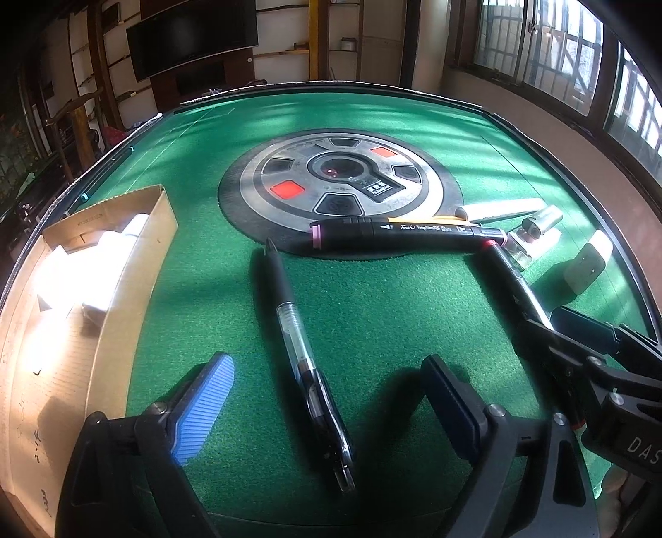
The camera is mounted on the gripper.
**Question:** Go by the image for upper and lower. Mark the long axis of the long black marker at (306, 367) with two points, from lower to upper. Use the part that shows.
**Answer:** (354, 490) and (266, 239)

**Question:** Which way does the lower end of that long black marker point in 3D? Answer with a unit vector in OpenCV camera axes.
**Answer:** (0.35, 0.72, -0.60)

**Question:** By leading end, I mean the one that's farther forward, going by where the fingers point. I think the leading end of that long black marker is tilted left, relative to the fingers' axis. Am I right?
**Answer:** yes

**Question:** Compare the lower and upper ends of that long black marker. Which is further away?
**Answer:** the upper end

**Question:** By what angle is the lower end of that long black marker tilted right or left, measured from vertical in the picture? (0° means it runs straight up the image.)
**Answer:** right by 19 degrees

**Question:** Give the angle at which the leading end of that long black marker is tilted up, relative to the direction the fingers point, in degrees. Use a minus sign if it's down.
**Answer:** 38

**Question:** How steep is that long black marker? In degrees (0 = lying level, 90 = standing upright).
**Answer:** 1 degree

